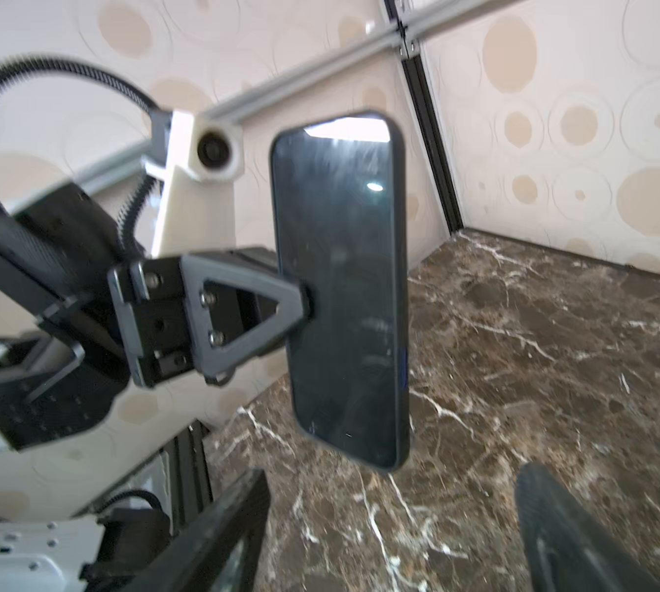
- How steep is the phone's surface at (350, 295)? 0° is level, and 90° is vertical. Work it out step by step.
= Normal (right, down, forward): x=-0.69, y=0.19, z=-0.70
Up: x=-0.44, y=-0.75, z=-0.49
Result: 60°.
